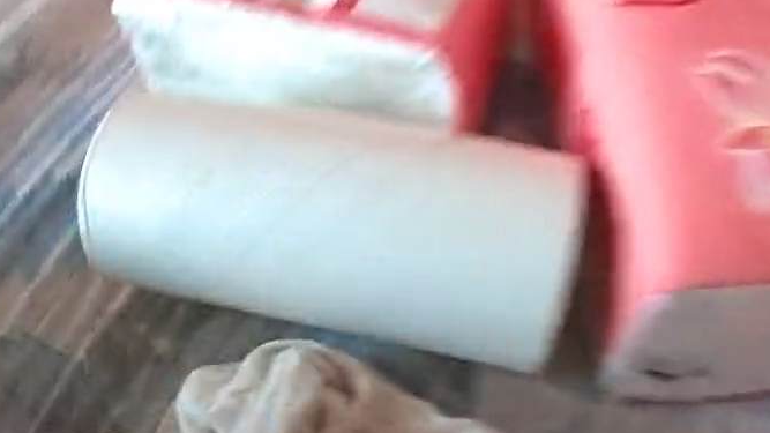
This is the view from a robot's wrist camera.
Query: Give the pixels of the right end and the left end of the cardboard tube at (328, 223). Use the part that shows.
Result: (573, 277) and (80, 180)
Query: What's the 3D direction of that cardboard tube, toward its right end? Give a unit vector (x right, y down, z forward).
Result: x=0.98, y=0.20, z=-0.07
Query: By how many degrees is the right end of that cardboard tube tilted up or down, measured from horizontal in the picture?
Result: Down by 11°.
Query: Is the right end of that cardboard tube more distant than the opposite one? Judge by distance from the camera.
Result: No.
